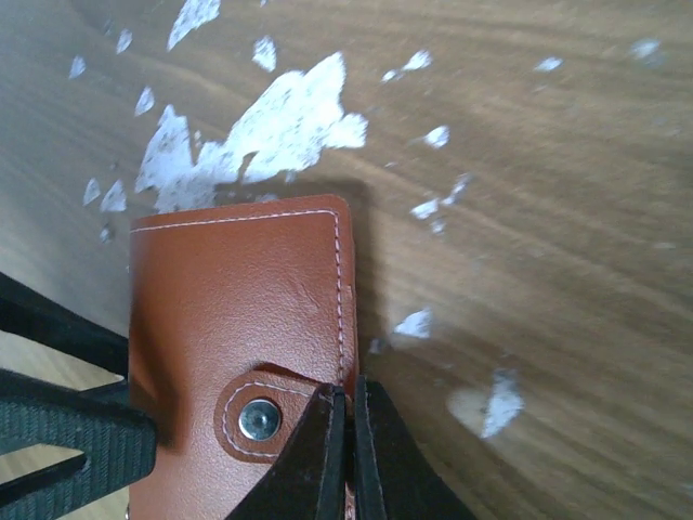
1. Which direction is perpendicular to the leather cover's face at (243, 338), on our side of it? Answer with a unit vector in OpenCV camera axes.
x=-0.37, y=-0.05, z=-0.93
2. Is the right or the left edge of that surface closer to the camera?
the right edge
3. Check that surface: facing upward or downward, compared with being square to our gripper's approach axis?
upward
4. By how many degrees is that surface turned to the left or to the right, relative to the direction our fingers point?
to the left by 24 degrees
